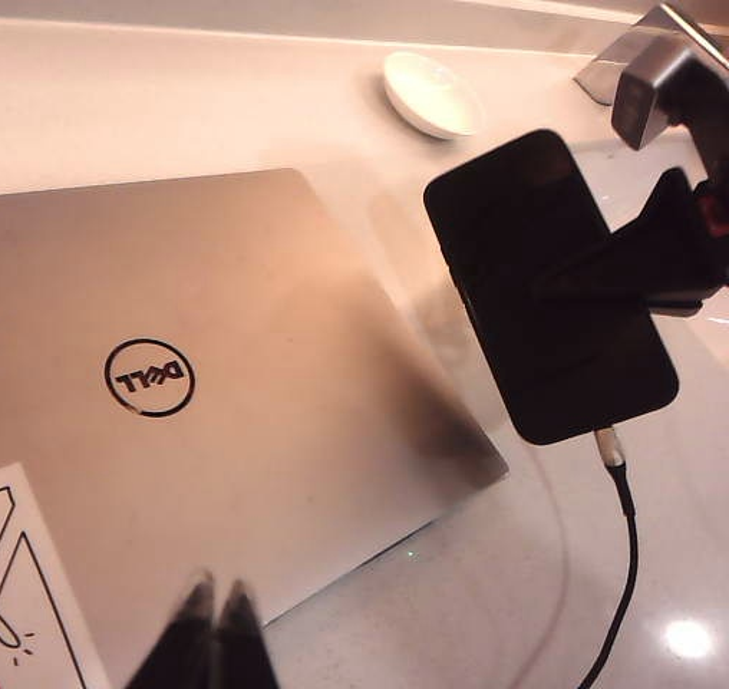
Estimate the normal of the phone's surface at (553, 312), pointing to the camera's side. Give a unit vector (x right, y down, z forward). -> [-0.27, -0.05, -0.96]
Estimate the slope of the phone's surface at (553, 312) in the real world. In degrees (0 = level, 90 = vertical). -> 57°.
